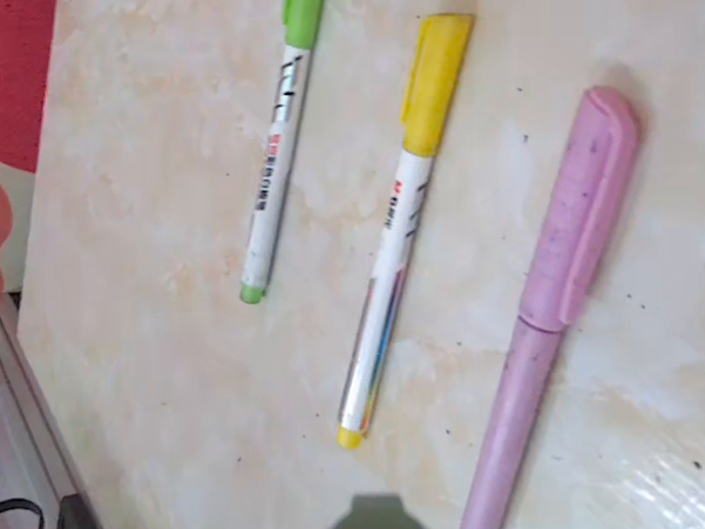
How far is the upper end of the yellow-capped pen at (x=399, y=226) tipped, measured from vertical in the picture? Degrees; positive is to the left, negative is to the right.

-13

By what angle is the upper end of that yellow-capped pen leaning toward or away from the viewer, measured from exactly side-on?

21 deg toward

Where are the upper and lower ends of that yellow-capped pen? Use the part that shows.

(x=450, y=10) and (x=347, y=448)

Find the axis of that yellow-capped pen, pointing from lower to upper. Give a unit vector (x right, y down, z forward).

(0.21, -0.90, -0.38)

